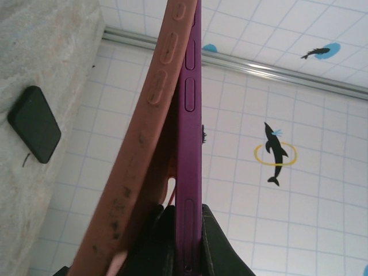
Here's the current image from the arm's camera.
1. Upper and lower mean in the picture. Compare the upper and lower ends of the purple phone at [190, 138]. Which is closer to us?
Lower.
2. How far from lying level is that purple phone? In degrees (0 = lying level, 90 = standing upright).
8 degrees.
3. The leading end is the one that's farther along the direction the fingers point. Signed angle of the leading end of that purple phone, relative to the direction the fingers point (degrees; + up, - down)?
50
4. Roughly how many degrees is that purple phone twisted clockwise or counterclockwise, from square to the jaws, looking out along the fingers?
Clockwise by 4 degrees.
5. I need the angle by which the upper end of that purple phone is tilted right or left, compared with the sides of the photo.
Right by 2 degrees.
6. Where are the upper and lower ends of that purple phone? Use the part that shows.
[194, 0] and [185, 275]
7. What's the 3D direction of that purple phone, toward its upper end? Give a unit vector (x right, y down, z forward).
(0.04, -0.97, 0.23)
